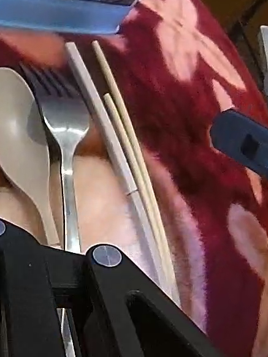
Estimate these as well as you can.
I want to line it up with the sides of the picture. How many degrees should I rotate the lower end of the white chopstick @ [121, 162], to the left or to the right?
Turn it left by 22°.
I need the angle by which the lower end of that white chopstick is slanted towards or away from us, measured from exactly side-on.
Towards by 4°.
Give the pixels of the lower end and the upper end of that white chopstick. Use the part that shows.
[163, 284] and [65, 44]
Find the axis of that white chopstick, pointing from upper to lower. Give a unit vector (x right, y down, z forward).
[0.41, 0.91, -0.01]
